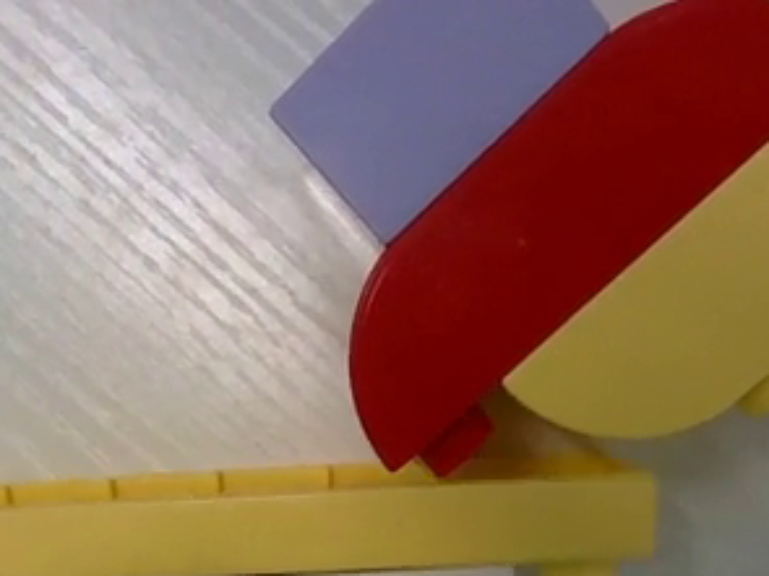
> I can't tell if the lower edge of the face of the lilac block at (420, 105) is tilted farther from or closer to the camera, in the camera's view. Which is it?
closer to the camera
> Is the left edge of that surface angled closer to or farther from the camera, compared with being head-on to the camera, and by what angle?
0°
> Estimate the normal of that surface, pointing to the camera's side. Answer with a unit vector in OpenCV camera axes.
x=-0.04, y=-0.08, z=-1.00
